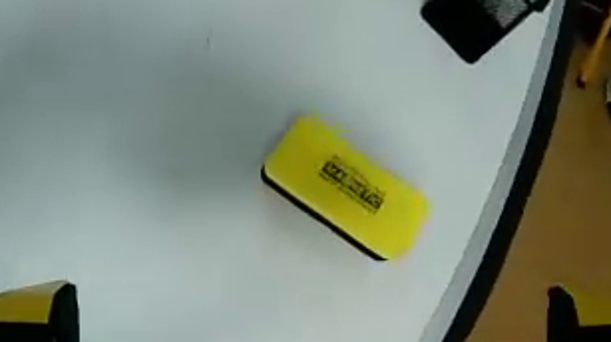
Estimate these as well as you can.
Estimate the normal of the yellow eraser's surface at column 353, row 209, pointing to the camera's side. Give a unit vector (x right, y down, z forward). x=0.23, y=-0.28, z=-0.93
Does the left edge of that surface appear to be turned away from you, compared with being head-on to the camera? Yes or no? no
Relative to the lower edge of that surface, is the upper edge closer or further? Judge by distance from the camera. further
